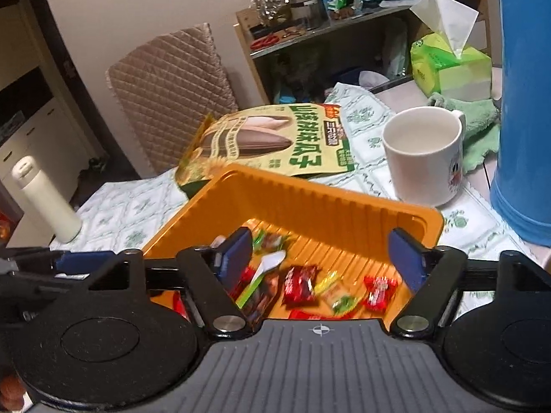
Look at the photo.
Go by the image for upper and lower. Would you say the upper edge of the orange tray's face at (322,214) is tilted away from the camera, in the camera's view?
No.
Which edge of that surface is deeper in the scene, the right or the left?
Left.
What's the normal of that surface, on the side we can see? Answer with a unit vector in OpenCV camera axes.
[-0.67, 0.49, -0.55]
